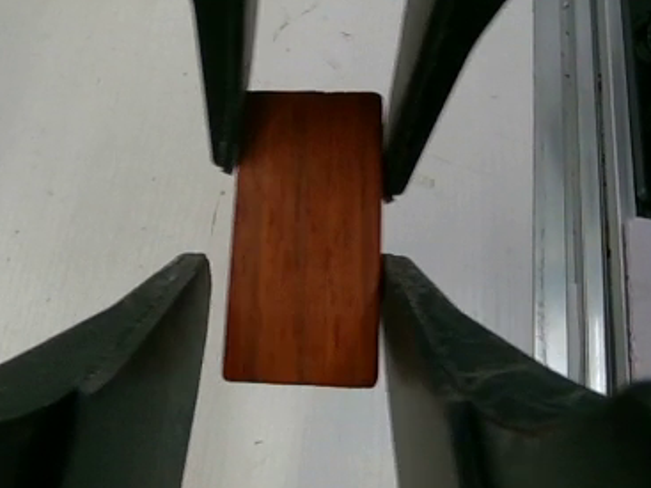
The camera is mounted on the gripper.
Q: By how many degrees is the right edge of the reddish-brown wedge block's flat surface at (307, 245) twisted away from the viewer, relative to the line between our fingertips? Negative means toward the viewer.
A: -2
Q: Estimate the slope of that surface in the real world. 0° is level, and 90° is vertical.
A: 11 degrees
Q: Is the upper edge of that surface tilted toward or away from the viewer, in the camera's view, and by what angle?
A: 11 degrees away
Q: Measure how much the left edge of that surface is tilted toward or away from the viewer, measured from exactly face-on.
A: 4 degrees away
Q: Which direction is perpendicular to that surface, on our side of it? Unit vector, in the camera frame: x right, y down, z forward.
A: [-0.04, -0.20, -0.98]
